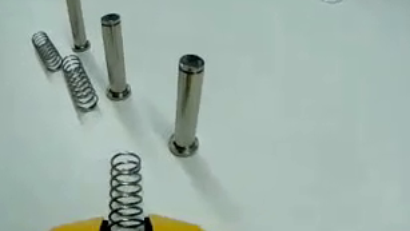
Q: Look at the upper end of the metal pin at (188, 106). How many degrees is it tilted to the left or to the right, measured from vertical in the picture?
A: right by 5 deg
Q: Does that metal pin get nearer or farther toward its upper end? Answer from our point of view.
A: nearer
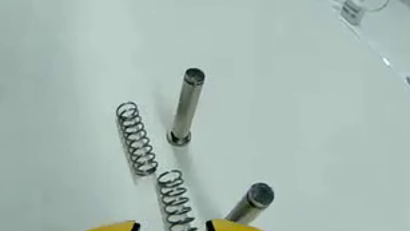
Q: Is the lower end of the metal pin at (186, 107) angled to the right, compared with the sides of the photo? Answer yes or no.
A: no
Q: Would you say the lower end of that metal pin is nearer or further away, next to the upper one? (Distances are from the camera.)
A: further away
